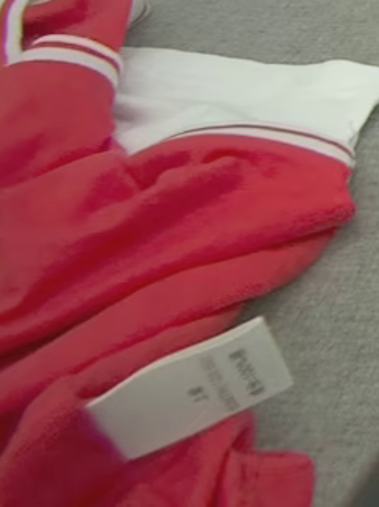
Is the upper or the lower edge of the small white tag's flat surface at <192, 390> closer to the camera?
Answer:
Upper
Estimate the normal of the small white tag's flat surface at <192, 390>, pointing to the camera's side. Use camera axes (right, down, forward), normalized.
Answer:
x=0.18, y=0.64, z=-0.75
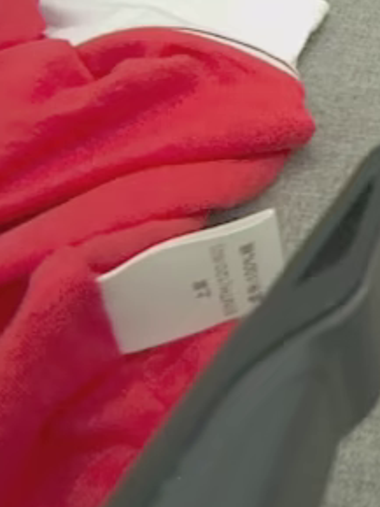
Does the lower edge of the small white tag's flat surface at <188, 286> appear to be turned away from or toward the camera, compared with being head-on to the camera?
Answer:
Away
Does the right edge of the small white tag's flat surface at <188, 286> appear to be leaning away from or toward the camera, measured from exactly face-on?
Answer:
Away
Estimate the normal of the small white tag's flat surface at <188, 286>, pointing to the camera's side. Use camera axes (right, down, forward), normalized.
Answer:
x=0.29, y=0.68, z=-0.67
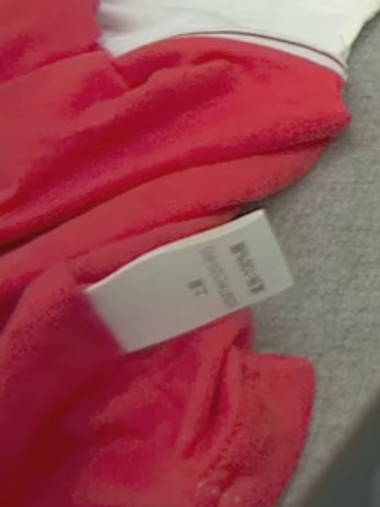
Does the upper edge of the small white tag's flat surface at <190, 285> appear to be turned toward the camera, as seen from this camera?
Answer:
Yes
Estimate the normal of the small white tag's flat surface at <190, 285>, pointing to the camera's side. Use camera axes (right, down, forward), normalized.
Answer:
x=0.21, y=0.70, z=-0.68
